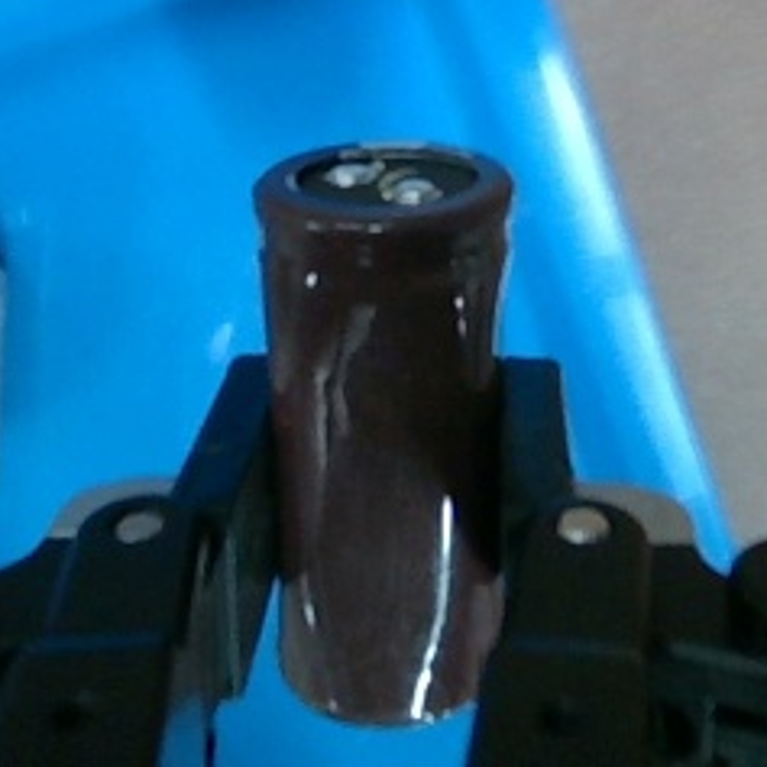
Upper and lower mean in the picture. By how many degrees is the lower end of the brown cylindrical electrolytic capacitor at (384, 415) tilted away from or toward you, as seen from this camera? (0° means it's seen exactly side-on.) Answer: 25 degrees away.
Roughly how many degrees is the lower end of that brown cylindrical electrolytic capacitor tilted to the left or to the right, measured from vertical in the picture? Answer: 1 degree right.
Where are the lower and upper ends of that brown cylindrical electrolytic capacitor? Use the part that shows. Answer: (388, 723) and (381, 144)
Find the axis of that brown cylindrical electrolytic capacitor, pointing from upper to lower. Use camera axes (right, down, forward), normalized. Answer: x=0.02, y=0.92, z=0.39
